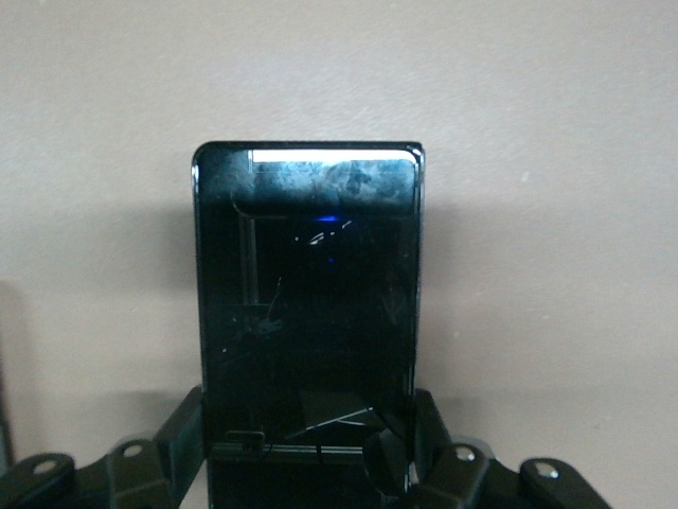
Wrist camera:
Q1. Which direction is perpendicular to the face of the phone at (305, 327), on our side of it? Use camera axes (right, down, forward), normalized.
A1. [-0.03, 0.16, -0.99]

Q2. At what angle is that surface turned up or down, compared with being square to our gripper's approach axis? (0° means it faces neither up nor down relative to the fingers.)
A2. 3 degrees down.

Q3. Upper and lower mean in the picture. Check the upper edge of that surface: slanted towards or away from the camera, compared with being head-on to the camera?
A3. Towards.

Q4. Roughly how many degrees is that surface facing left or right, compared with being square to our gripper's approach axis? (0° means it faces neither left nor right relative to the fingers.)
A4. 2 degrees left.

